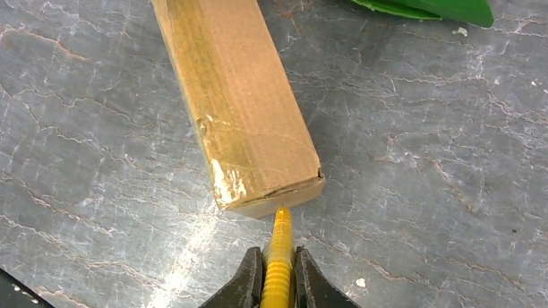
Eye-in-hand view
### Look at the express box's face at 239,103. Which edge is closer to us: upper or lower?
The lower edge.

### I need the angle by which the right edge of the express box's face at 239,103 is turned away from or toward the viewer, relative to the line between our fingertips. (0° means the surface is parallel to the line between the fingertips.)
3° toward the viewer.

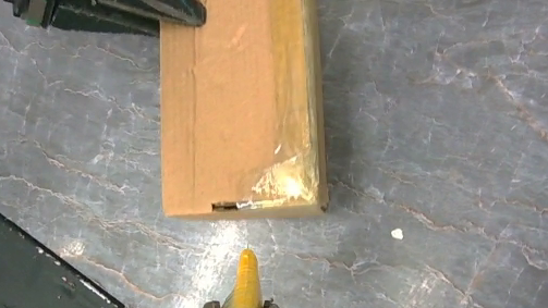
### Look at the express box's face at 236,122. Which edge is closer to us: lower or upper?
The lower edge.

